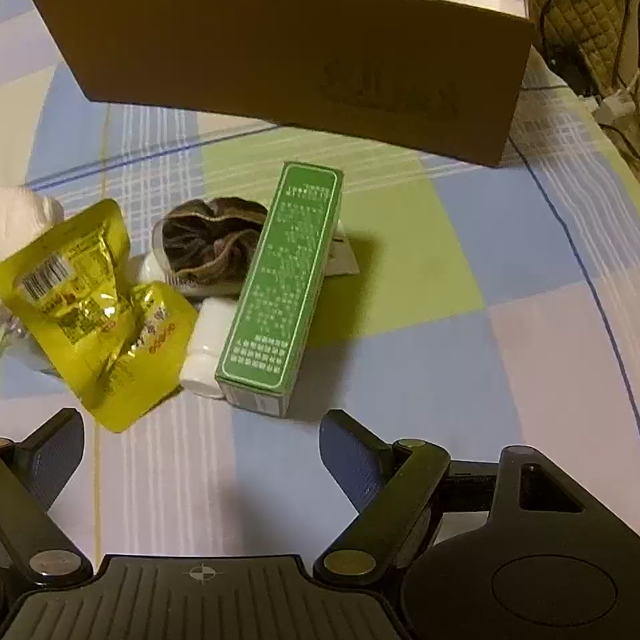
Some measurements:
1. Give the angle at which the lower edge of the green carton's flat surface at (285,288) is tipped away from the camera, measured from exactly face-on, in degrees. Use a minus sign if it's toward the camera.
-25
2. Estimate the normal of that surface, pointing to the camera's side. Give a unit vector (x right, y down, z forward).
[0.02, -0.36, -0.93]
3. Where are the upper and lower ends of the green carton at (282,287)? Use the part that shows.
(316,164) and (245,409)
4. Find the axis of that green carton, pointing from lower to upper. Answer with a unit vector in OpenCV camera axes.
[0.24, -0.90, 0.36]
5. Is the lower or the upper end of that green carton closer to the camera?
lower
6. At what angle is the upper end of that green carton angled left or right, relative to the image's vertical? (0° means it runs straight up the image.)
16 degrees right
